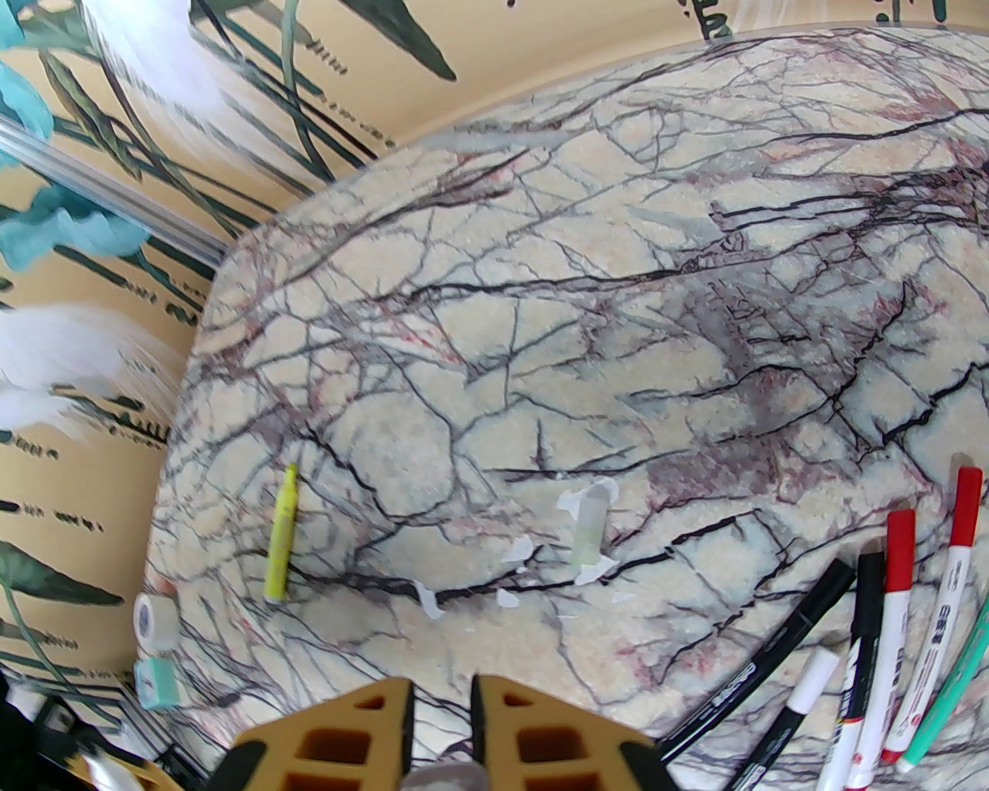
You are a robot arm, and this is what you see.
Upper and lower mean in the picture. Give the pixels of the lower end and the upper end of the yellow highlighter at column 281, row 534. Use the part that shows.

column 273, row 603 and column 292, row 463

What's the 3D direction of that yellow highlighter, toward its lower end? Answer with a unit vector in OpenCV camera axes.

[-0.06, 0.93, -0.36]

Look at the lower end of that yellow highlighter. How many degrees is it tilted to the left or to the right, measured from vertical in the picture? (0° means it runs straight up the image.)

to the left by 8 degrees

